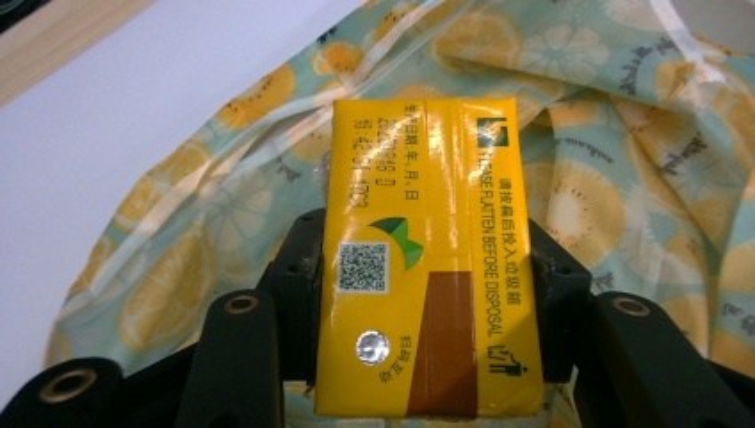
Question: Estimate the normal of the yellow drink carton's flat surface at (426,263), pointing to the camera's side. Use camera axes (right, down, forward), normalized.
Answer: [-0.04, -0.35, -0.94]

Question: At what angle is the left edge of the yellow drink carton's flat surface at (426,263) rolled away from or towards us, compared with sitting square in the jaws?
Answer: Away by 2°

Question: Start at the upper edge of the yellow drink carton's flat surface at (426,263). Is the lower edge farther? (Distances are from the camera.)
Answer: No

